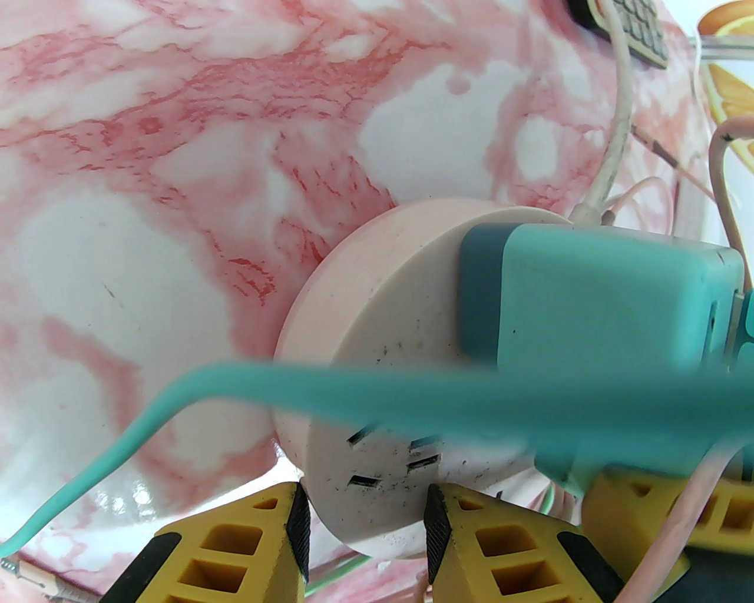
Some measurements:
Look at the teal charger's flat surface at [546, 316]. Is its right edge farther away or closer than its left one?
Closer
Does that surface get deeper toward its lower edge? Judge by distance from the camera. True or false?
True
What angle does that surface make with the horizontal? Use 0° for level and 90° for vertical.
88°
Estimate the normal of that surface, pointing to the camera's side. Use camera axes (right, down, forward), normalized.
(-0.84, 0.20, -0.51)
